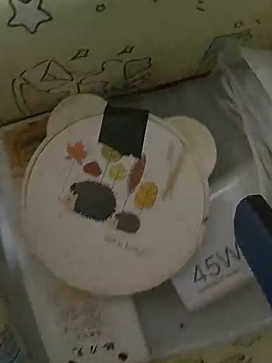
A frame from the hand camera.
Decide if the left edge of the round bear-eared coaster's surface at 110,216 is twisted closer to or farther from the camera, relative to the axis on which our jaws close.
Farther from the camera.
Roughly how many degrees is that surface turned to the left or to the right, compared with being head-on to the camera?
To the left by 6 degrees.
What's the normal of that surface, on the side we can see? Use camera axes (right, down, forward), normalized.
x=-0.03, y=-0.04, z=-1.00
